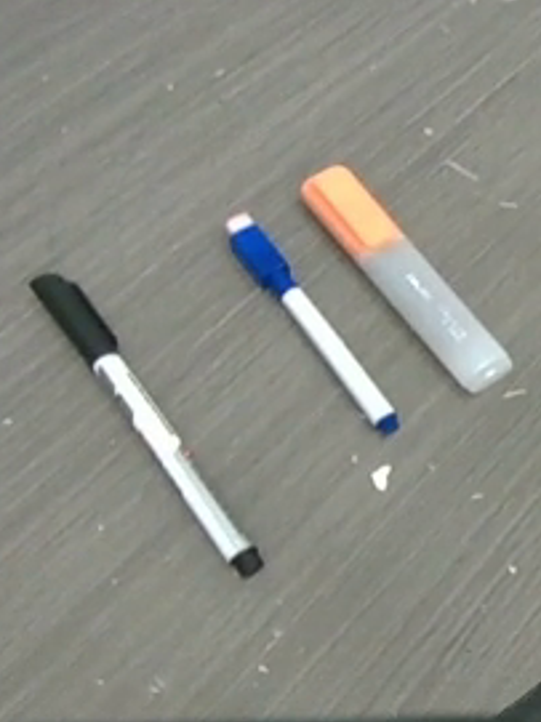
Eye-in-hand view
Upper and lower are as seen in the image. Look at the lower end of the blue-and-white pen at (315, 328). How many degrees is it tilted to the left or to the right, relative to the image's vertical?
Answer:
To the right by 38 degrees
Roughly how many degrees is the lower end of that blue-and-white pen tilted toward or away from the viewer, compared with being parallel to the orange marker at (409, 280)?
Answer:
Toward the viewer by 1 degree
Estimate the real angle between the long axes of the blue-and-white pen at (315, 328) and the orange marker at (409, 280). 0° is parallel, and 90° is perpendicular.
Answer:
2 degrees
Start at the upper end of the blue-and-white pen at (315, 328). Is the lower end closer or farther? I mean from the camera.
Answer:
Closer
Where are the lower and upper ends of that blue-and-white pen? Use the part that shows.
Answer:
(395, 430) and (230, 218)
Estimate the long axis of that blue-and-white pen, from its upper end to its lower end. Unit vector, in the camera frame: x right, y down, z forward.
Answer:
x=0.53, y=0.75, z=-0.39
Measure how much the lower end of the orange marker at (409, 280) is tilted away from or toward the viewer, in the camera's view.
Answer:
Toward the viewer by 21 degrees
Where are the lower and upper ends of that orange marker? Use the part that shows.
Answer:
(495, 380) and (316, 173)
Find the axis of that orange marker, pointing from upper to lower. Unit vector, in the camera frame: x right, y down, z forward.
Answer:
x=0.57, y=0.74, z=-0.37
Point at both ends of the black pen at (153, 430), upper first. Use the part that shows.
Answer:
(46, 273) and (252, 574)
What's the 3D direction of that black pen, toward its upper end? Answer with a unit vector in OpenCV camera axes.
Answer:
x=-0.49, y=-0.76, z=0.42
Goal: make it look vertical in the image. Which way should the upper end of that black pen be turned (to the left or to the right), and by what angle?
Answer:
Turn it to the right by 34 degrees
